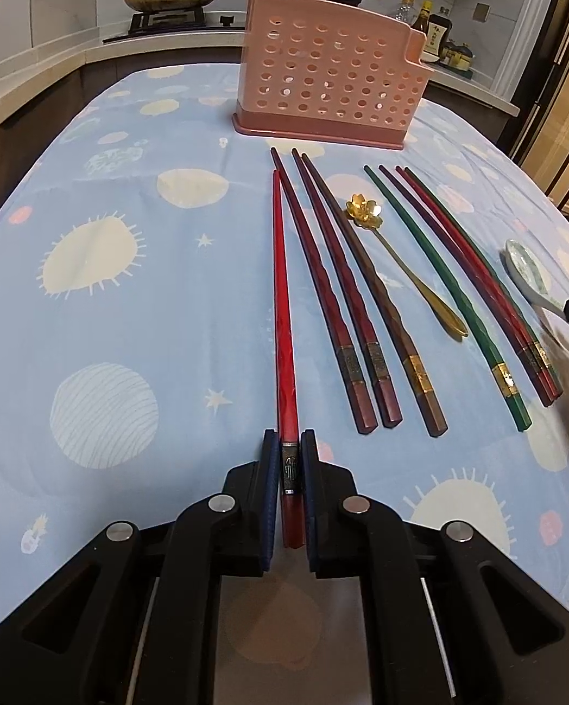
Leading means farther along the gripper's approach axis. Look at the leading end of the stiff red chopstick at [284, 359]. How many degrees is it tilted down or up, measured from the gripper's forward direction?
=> 44° up
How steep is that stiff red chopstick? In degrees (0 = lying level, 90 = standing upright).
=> 1°
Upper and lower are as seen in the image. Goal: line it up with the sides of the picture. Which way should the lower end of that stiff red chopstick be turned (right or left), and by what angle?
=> turn it 3° left
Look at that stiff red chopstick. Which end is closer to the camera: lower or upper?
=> lower
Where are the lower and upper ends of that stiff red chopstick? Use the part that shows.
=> [294, 548] and [275, 170]
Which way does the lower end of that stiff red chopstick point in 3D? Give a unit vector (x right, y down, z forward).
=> [0.04, 0.86, -0.51]
